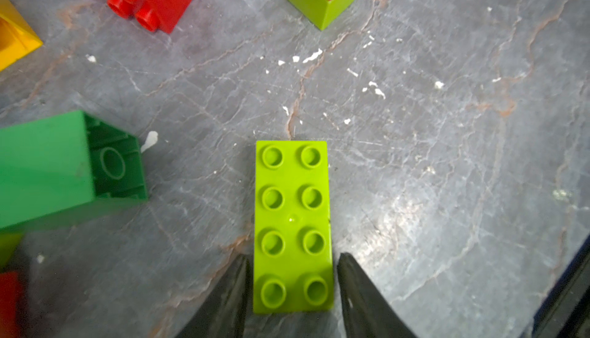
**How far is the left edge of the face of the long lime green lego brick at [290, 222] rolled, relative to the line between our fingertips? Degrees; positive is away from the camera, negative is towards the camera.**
-4

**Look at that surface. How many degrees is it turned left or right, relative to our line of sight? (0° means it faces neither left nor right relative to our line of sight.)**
right by 3°

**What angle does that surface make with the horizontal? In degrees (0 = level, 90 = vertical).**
2°

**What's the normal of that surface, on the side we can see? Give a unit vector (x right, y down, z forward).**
[0.07, -0.17, -0.98]

